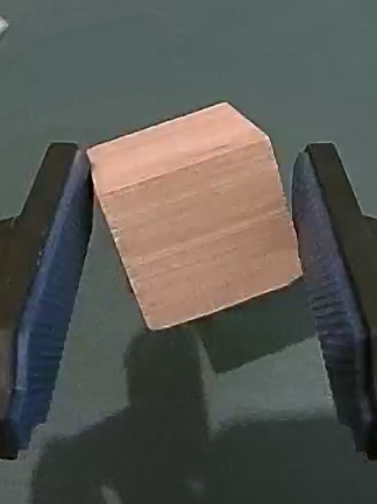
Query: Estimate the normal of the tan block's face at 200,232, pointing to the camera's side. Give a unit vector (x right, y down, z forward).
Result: (0.25, 0.43, -0.87)
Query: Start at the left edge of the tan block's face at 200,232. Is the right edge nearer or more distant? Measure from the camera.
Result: more distant
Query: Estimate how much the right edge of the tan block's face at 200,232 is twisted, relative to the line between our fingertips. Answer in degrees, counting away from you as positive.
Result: 15
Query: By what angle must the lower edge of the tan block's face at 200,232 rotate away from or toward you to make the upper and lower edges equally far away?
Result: turn it toward me by 25 degrees
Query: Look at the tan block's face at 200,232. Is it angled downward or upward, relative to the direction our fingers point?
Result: up
